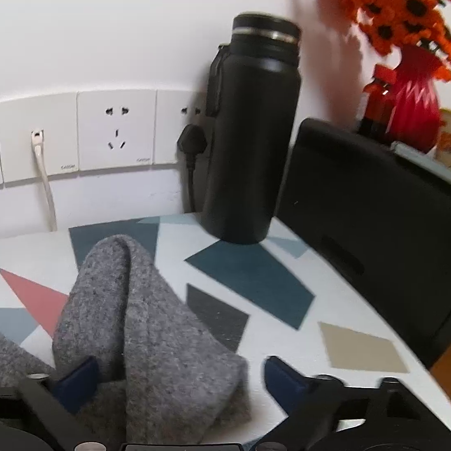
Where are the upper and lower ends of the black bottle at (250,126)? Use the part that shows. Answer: (264,14) and (230,241)
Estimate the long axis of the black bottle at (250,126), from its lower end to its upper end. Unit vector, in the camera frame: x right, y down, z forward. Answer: [0.15, -0.88, -0.45]
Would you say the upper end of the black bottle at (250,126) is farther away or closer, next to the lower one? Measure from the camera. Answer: closer
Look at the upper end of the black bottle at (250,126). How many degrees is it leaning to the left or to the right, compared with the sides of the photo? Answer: 9° right
